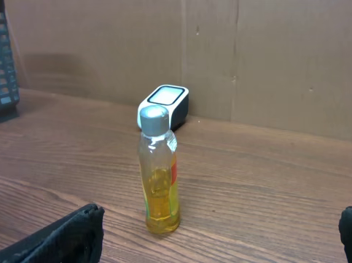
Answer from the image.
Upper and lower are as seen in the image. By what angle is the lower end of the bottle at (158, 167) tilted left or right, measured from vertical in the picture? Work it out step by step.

Ends: lower (162, 232); upper (154, 105)
Result: 4 degrees right

